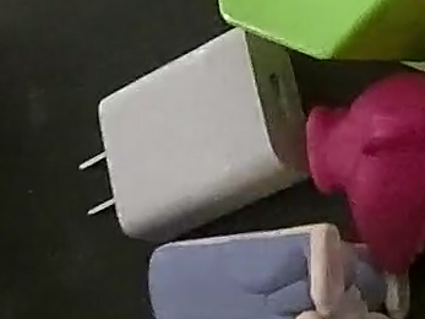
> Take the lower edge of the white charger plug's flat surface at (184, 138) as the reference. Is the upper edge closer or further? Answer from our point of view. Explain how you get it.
Normal (right, down, forward): [-0.58, -0.16, -0.80]
Result: Further
